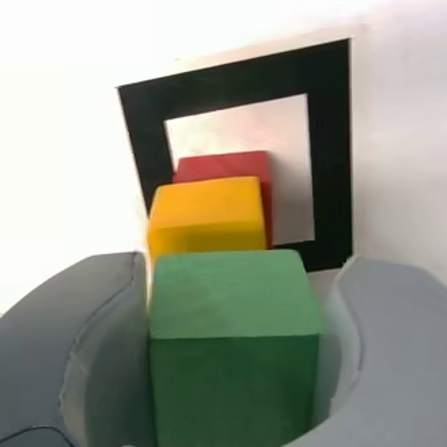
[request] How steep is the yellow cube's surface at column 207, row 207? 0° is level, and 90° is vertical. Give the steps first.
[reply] Normal (right, down, forward): [-0.07, -0.87, -0.48]
Up: [0.00, 0.43, -0.90]
Result: 86 deg
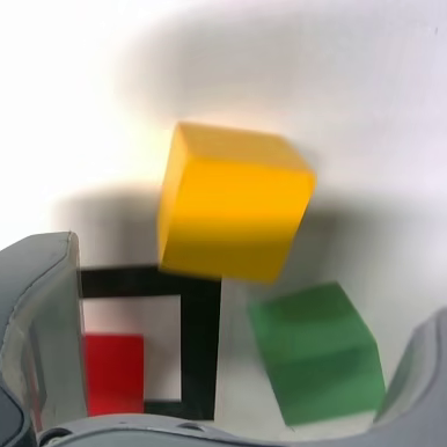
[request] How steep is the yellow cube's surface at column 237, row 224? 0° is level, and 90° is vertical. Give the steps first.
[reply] Normal (right, down, forward): [0.16, 0.47, -0.87]
Up: [0.16, 0.45, -0.88]
Result: 1 deg
